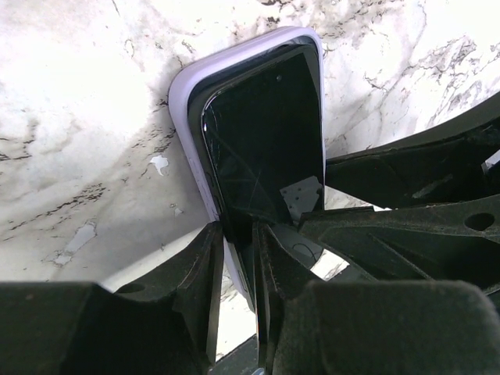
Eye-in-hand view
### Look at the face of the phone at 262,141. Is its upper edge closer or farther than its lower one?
closer

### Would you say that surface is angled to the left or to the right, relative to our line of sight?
to the right

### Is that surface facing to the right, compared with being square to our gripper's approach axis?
yes

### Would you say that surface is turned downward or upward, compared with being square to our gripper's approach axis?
upward

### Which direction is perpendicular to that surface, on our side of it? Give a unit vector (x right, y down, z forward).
[0.63, 0.39, -0.68]

